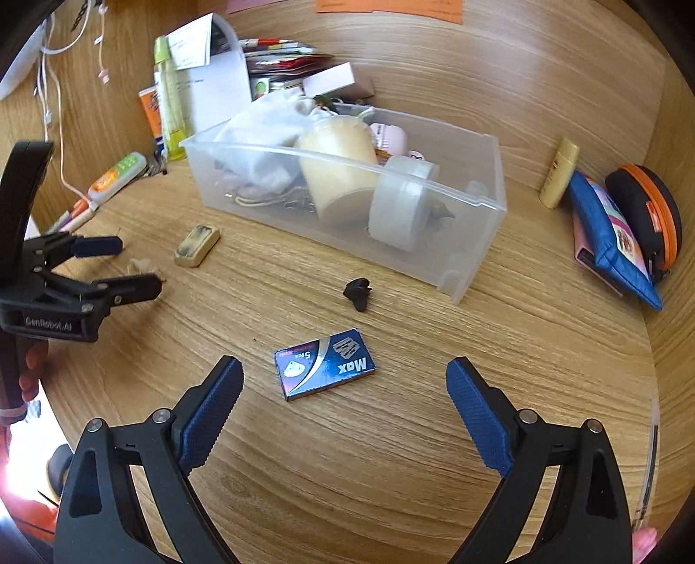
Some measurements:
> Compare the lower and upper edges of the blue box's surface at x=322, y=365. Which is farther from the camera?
the upper edge
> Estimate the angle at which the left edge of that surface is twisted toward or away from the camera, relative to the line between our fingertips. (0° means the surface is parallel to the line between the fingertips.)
toward the camera by 1°
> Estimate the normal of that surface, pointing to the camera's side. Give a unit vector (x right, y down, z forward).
(0.03, -0.63, -0.78)
